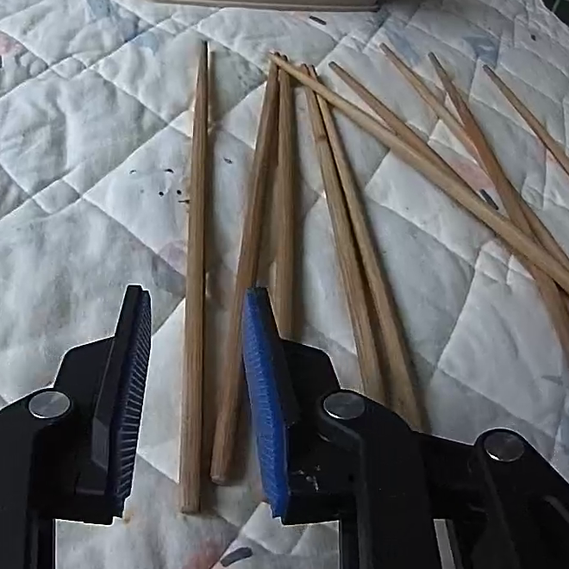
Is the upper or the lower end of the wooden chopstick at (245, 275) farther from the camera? the upper end
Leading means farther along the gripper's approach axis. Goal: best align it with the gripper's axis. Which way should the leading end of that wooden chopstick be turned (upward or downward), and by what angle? turn it downward by 29°
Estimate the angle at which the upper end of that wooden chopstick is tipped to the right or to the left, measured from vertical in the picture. to the right by 8°
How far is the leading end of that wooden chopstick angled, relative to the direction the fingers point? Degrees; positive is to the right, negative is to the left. 12
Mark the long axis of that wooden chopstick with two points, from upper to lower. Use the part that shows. (272, 65) and (212, 482)
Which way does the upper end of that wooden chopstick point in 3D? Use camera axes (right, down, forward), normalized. (0.07, -0.83, 0.56)
